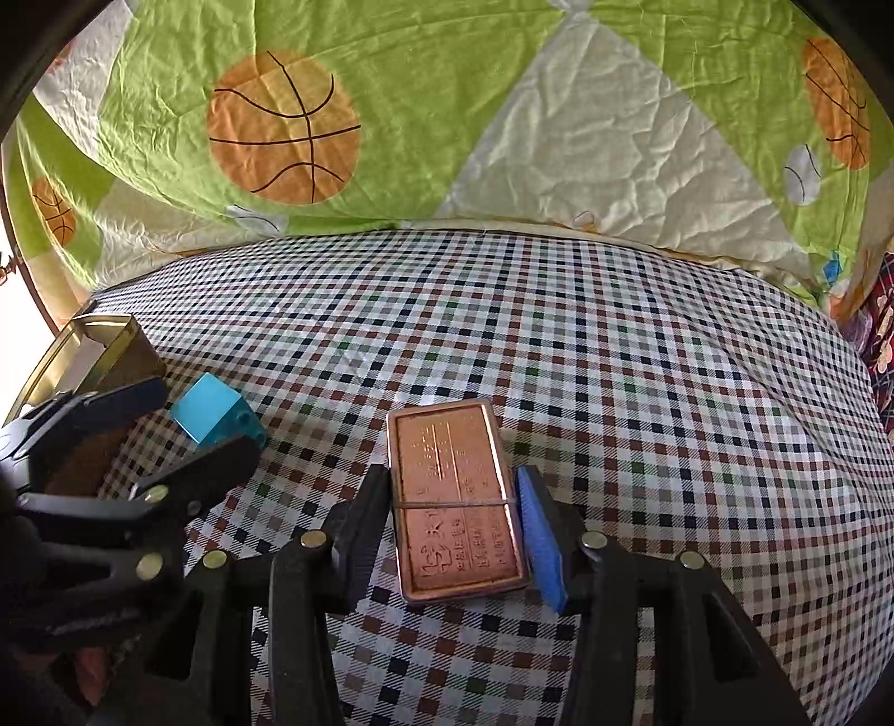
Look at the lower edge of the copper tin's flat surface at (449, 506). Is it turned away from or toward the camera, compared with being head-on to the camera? toward the camera
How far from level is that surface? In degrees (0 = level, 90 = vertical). 6°
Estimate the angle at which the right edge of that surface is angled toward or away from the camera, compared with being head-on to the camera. toward the camera by 3°
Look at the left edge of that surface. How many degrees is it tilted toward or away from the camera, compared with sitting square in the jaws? away from the camera by 3°
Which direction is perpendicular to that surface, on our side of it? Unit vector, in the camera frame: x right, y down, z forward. (-0.06, -0.62, -0.78)
